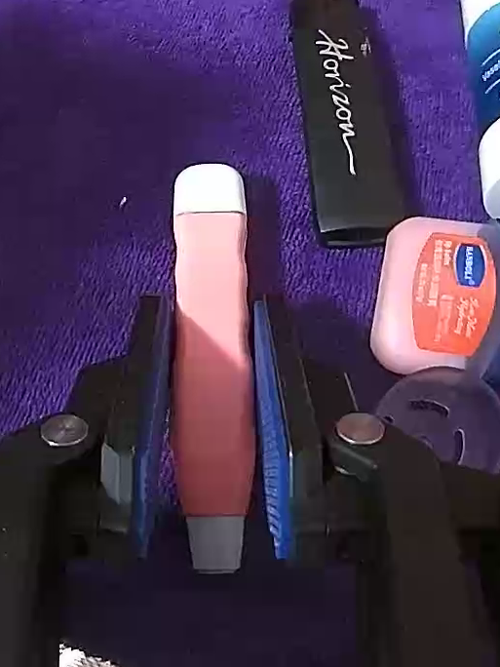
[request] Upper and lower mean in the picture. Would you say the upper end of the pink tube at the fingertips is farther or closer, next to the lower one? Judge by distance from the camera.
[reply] farther
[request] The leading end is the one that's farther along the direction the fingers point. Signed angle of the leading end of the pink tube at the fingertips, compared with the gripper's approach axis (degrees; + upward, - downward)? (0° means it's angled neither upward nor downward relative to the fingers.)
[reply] 44
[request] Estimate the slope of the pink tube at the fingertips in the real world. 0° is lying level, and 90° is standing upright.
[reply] 2 deg
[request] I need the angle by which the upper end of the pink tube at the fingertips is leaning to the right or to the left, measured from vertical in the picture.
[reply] 0 deg
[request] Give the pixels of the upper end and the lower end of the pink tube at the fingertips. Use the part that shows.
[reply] x=212, y=164 and x=213, y=572
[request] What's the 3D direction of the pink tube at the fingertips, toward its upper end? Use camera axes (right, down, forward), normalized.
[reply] x=-0.03, y=-0.97, z=0.26
